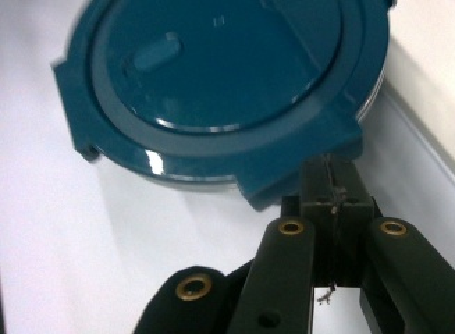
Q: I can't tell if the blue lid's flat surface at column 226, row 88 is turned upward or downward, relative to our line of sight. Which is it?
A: Upward.
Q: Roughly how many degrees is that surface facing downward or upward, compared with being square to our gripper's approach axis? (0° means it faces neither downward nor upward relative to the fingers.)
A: 36° upward.
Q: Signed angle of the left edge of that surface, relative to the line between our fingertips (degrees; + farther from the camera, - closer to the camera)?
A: 5
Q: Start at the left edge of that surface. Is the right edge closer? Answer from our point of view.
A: Yes.
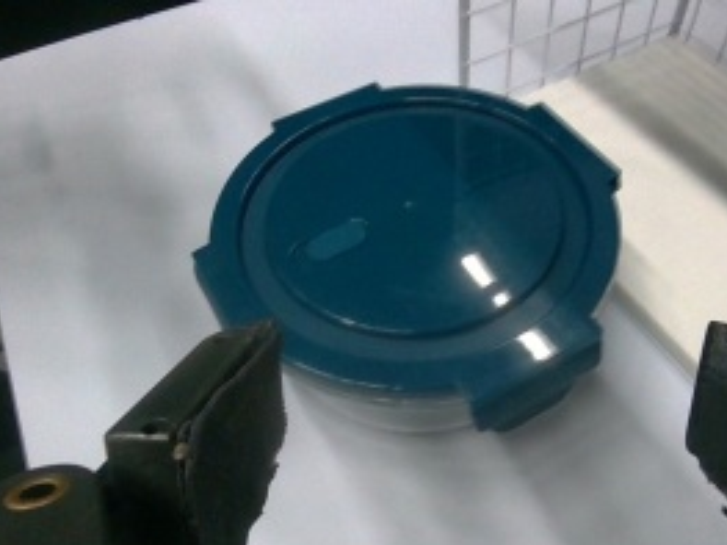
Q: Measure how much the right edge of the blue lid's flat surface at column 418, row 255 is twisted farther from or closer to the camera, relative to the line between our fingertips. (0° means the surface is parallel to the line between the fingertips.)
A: 2° closer to the camera.
